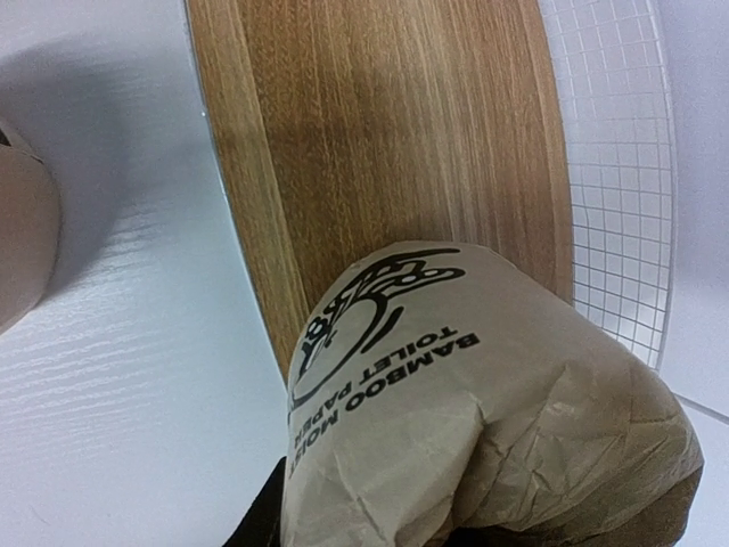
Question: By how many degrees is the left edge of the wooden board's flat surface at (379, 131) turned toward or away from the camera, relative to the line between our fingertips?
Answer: Toward by 22 degrees

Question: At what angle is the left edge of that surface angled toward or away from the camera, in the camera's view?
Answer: Toward by 26 degrees

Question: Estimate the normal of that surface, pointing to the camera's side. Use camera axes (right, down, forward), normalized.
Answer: x=0.39, y=0.22, z=-0.89

